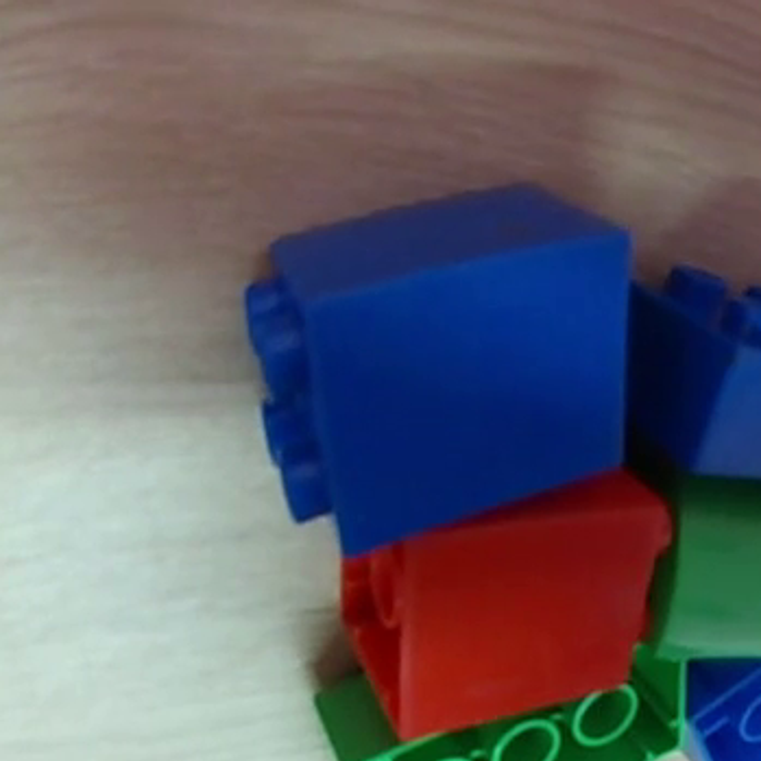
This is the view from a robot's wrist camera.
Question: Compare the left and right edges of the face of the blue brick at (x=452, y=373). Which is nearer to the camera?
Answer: Left

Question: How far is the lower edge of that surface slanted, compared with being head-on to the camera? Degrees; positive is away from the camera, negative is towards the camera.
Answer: 21

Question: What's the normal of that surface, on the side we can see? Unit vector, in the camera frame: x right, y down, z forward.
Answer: [0.27, 0.33, -0.90]

